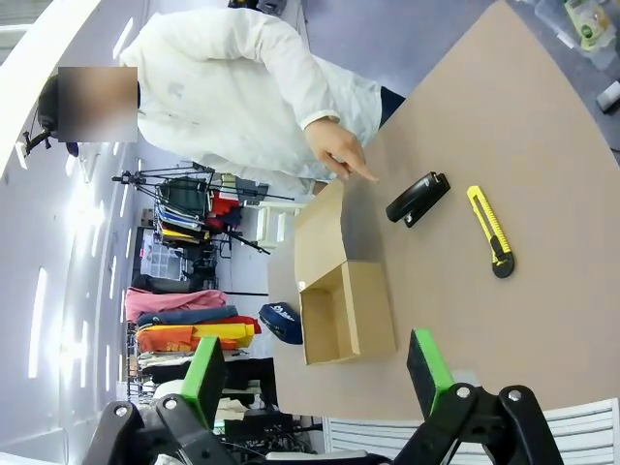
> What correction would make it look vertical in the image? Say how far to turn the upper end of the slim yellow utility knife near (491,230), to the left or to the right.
turn it 23 deg to the right
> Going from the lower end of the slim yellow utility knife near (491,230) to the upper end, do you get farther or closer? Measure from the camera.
farther
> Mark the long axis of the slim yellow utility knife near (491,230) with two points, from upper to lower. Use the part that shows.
(471,186) and (509,275)
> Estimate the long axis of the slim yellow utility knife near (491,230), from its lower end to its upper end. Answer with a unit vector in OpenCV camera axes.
[-0.11, -0.83, 0.55]
